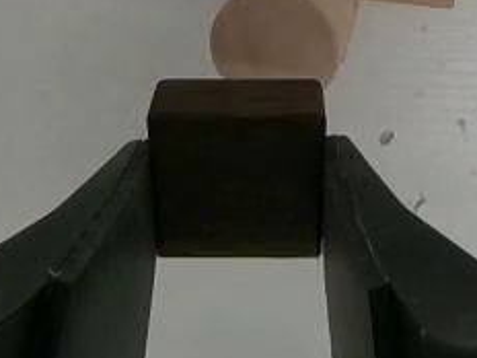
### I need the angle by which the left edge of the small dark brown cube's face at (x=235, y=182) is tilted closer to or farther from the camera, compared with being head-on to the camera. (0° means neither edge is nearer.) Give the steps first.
Normal (right, down, forward): x=0.00, y=0.49, z=-0.87
Result: 0°

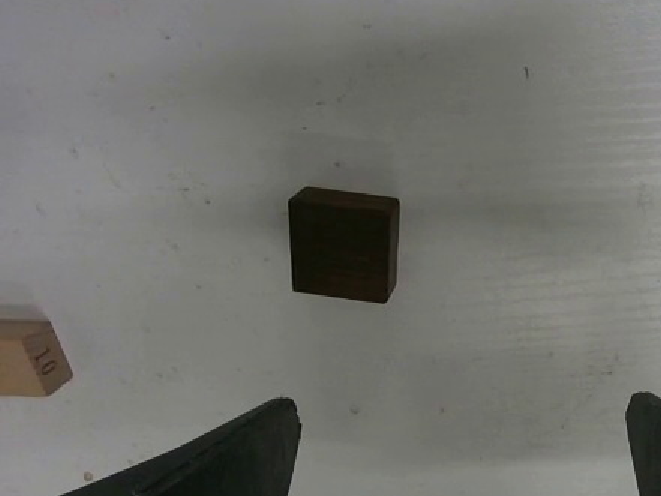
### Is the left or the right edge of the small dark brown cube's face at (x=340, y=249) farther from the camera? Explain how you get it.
Normal (right, down, forward): x=-0.28, y=0.37, z=-0.89
Result: left

